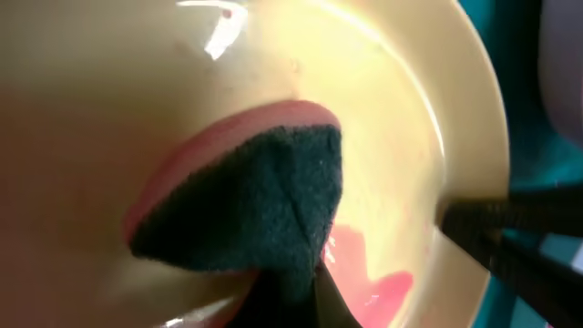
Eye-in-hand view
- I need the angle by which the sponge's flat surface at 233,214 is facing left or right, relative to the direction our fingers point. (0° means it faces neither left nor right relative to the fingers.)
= right by 7°
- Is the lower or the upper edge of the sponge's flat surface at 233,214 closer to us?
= the upper edge
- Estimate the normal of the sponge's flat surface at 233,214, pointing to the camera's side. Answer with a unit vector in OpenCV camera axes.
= [0.12, 0.19, -0.97]
